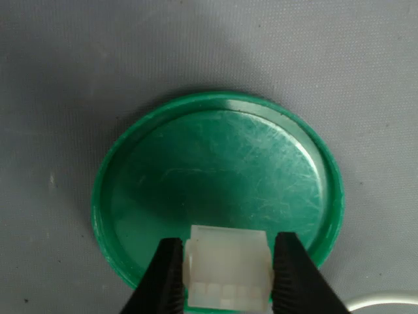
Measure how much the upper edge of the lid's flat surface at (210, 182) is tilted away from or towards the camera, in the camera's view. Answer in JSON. {"direction": "towards", "degrees": 27}
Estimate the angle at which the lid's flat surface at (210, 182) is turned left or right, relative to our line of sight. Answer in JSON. {"direction": "right", "degrees": 1}
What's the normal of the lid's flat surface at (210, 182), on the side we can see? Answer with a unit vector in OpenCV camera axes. (0.01, 0.39, -0.92)
